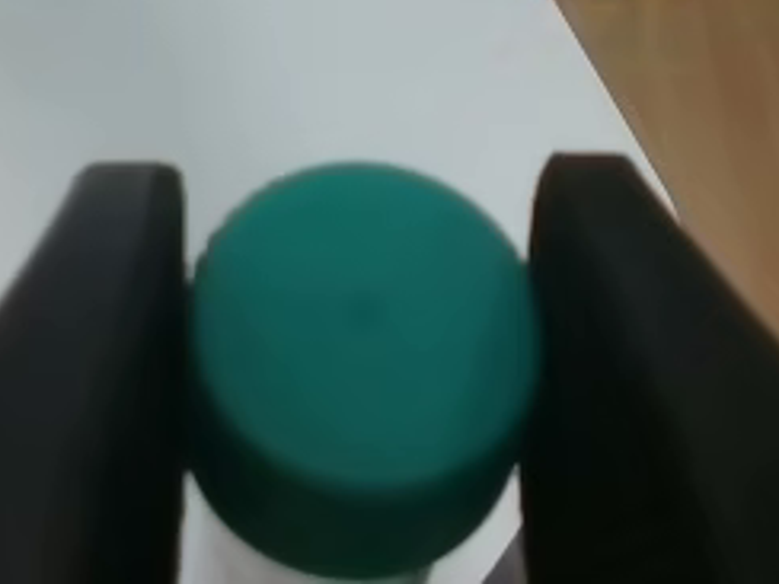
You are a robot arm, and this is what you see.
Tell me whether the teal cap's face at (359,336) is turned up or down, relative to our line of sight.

up

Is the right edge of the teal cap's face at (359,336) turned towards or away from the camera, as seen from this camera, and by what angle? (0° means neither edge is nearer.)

8° away

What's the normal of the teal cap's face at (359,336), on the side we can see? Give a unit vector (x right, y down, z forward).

x=0.13, y=-0.48, z=-0.87

